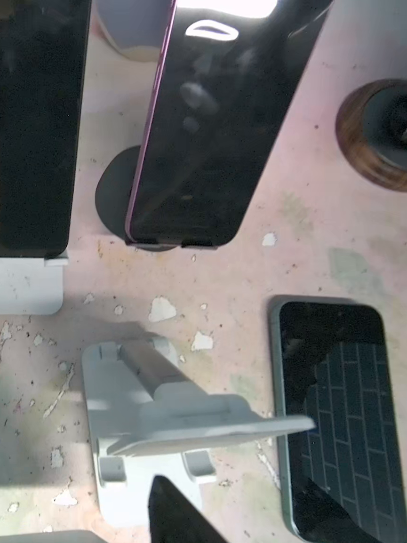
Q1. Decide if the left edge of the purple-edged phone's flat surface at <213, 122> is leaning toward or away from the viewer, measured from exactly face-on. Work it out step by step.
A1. Normal (right, down, forward): x=0.37, y=0.50, z=-0.78
Result: Toward the viewer

